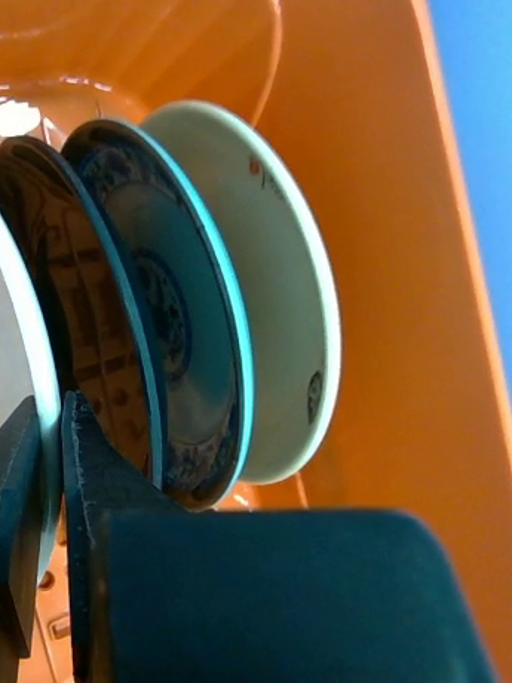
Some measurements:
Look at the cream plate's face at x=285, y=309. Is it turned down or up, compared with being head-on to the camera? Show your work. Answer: Normal (right, down, forward): [-0.81, 0.23, -0.54]
Result: down
